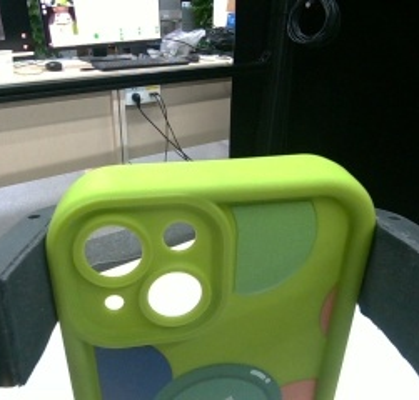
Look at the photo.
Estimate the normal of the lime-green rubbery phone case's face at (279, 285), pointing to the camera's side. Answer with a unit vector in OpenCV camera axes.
(0.19, 0.33, -0.93)
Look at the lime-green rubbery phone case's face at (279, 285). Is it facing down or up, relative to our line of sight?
Down.
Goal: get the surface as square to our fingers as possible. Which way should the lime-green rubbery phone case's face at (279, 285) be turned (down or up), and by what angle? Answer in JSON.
{"turn": "up", "degrees": 2}
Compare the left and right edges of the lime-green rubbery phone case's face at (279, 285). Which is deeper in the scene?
Right.
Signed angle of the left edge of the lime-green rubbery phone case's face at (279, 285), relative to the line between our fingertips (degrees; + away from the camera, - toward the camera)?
-6
